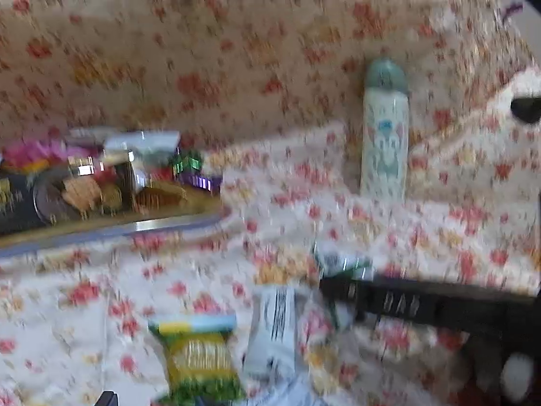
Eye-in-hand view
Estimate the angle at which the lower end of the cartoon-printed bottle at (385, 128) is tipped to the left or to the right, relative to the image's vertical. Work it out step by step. Ends: lower (380, 199); upper (384, 58)
Result: Left by 2 degrees.
